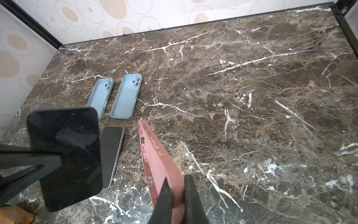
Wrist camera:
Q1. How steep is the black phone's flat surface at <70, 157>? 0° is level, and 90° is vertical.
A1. 67°

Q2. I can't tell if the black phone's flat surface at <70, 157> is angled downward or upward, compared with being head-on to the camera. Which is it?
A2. Down

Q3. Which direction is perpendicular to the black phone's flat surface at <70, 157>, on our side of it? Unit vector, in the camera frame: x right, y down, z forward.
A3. [0.62, 0.28, -0.73]

